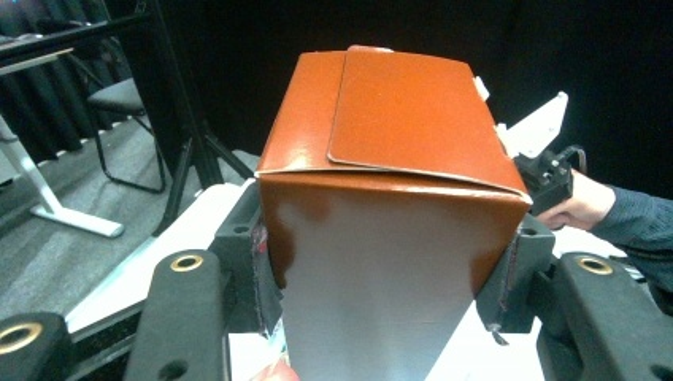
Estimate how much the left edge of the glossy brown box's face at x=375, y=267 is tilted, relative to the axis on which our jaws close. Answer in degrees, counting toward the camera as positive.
-4

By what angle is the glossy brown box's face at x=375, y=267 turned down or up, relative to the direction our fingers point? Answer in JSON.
{"direction": "down", "degrees": 21}

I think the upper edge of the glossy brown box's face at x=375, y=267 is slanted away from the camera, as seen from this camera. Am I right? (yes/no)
no

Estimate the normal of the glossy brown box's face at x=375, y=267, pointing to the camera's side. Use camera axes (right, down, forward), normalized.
[-0.07, 0.62, -0.78]

